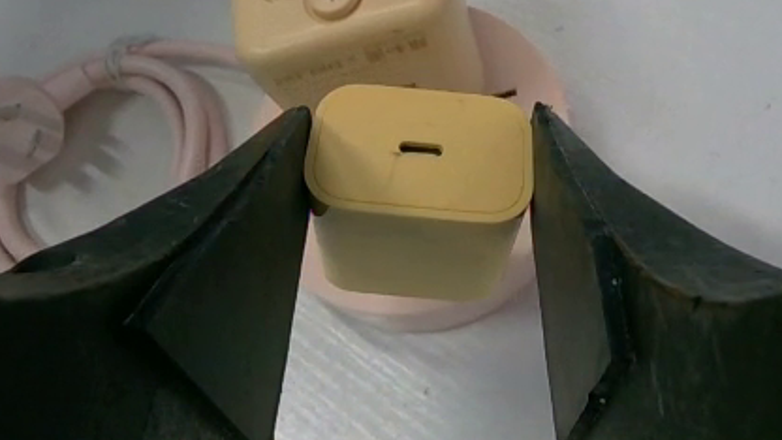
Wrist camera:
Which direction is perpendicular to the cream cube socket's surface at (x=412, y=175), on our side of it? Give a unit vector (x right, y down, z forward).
(0.01, -0.41, -0.91)

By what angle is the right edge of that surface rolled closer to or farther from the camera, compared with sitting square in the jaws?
5 deg farther from the camera

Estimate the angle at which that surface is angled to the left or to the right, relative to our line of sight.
2 deg to the right

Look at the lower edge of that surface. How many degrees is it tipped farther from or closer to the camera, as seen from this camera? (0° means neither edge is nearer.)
28 deg closer to the camera

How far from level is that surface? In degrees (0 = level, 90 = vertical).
17 deg

